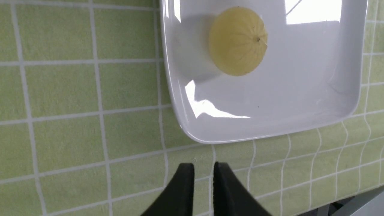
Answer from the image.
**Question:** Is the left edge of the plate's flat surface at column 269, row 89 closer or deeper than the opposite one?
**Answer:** Closer

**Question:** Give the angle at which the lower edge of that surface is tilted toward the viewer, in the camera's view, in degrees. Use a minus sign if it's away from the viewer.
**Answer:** -7

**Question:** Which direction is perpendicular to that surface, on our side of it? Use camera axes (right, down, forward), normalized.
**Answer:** x=0.44, y=0.15, z=-0.89

